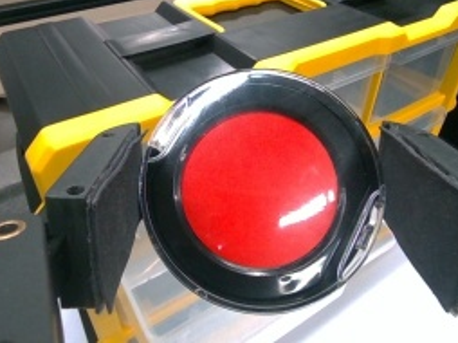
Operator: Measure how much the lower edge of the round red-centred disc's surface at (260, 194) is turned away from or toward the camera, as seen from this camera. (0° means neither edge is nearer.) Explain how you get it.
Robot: Normal (right, down, forward): (0.07, -0.17, -0.98)
Result: 7° toward the camera
